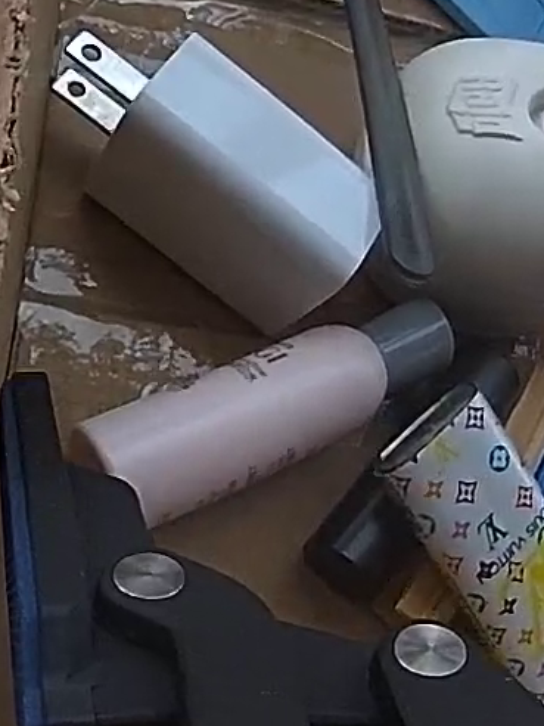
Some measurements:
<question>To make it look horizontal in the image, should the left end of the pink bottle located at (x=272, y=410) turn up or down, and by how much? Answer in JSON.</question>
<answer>{"turn": "up", "degrees": 24}</answer>
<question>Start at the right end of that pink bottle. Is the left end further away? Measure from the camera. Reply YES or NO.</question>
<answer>NO</answer>
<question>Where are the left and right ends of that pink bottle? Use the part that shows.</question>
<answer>(x=89, y=486) and (x=450, y=324)</answer>
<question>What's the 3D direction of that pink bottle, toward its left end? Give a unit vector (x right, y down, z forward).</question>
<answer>[-0.80, 0.32, -0.51]</answer>
